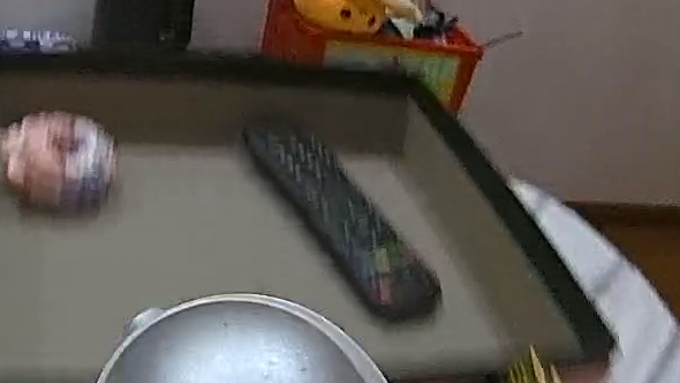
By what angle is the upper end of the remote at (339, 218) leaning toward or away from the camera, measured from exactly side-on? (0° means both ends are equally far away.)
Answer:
33° away from the camera
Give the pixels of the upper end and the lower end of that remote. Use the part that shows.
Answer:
(251, 117) and (424, 321)
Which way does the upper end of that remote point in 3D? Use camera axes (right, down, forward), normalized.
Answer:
x=-0.56, y=-0.62, z=0.55
